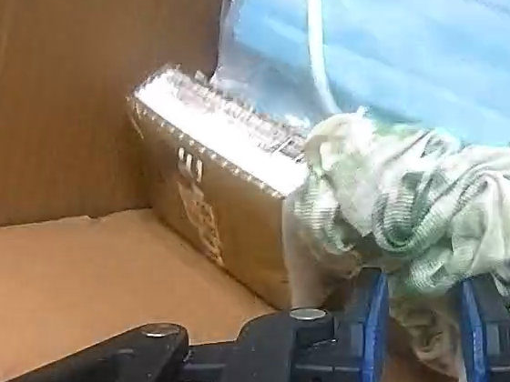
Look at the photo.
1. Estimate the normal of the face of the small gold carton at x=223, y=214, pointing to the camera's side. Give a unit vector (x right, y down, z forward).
[-0.73, 0.45, -0.51]
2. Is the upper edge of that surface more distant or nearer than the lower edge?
Nearer
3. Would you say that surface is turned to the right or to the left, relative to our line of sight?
Left
